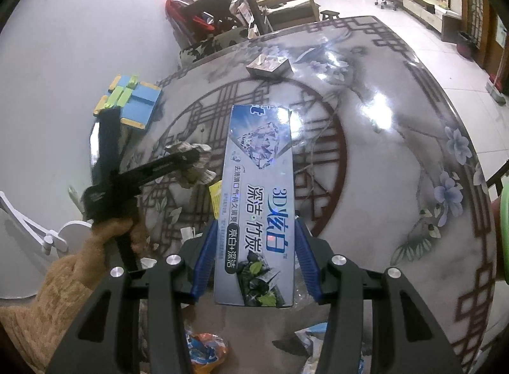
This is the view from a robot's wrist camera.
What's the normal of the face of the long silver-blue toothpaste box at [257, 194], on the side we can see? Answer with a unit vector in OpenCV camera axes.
[0.01, -0.36, -0.93]
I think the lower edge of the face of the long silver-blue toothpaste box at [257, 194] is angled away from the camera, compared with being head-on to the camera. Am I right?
no
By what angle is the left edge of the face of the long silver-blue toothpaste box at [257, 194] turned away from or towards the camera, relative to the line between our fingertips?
0 degrees
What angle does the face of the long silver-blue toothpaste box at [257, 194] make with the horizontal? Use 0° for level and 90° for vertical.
24 degrees
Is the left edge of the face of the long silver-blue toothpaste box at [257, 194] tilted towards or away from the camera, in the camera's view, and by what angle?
towards the camera by 1 degree
